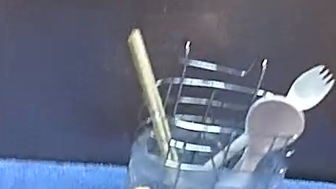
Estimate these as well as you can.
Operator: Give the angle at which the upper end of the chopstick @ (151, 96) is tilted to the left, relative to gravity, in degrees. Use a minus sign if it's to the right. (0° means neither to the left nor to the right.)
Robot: 27
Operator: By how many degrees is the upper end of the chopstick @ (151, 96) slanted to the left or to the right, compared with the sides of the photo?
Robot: 16° to the left
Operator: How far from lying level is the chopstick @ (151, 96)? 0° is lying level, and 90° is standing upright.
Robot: 62°
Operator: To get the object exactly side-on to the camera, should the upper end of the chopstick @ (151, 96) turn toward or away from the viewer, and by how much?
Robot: Turn it 13° away from the viewer
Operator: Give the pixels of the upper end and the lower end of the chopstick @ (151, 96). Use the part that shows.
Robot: (132, 29) and (170, 164)
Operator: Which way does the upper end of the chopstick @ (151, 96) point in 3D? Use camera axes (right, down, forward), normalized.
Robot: (-0.25, -0.94, -0.22)
